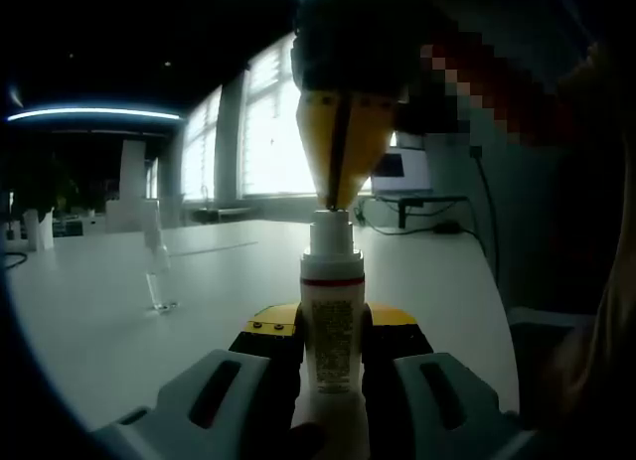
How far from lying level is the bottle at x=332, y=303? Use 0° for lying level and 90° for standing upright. 84°
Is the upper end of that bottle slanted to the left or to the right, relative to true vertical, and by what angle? right by 1°
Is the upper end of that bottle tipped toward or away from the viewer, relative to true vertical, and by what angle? away by 6°
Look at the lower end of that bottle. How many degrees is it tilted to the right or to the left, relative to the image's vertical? 0°
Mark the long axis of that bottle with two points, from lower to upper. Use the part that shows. x=332, y=393 and x=331, y=210
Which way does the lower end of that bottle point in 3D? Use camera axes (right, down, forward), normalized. x=0.01, y=1.00, z=0.04
